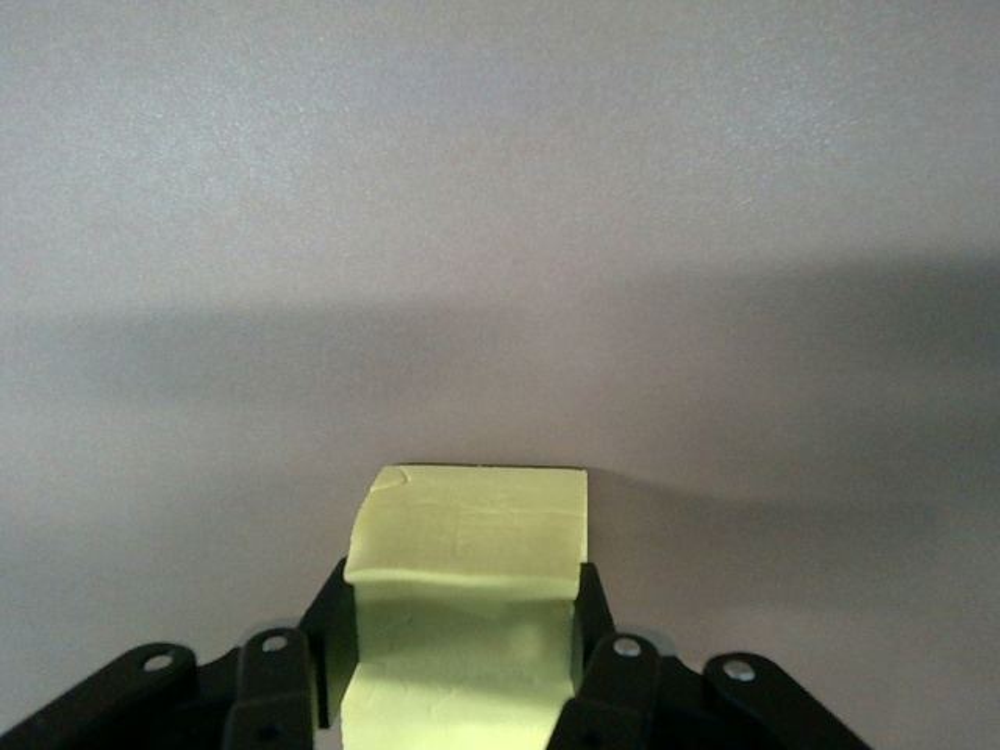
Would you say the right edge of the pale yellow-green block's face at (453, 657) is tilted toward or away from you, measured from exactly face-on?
Toward
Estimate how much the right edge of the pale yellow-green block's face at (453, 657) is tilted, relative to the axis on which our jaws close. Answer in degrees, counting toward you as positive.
5
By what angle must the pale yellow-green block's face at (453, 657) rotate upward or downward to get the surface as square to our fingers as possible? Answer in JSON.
{"turn": "up", "degrees": 7}
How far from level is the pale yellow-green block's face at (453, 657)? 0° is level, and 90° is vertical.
3 degrees
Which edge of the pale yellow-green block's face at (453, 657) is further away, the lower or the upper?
Lower
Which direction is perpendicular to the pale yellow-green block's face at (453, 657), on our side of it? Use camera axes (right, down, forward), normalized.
(-0.09, 0.21, -0.97)
